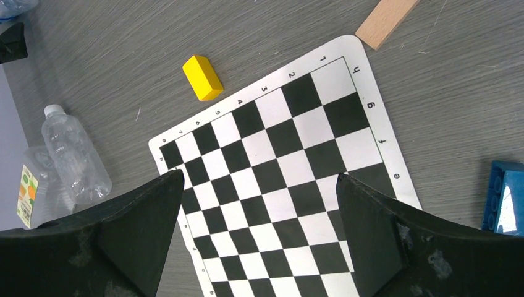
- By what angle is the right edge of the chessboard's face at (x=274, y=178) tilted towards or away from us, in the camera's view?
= towards by 27°
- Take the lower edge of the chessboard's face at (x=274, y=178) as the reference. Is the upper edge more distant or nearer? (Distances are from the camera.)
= nearer
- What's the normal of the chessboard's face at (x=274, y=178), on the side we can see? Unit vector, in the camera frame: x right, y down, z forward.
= x=-0.48, y=0.17, z=-0.86
